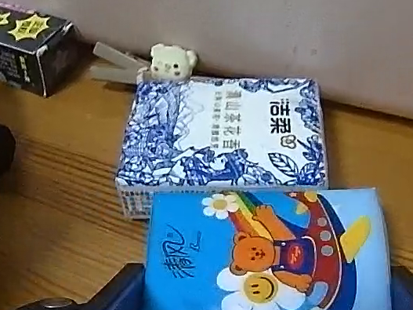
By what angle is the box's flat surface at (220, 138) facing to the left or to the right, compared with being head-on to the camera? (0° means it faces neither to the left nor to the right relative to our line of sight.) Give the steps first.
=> Normal (right, down, forward): [-0.08, -0.67, -0.74]
Result: 5° to the left
